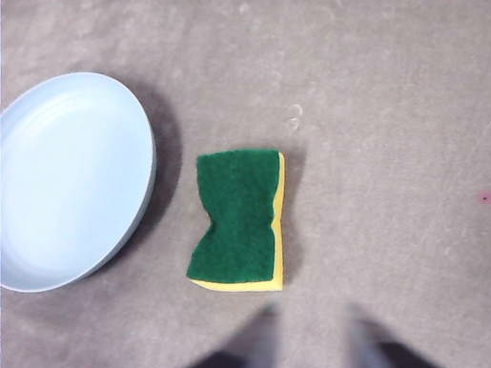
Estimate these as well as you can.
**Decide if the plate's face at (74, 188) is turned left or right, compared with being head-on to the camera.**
left

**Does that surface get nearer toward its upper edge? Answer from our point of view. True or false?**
false

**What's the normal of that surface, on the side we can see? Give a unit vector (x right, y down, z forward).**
[-0.40, -0.33, -0.86]

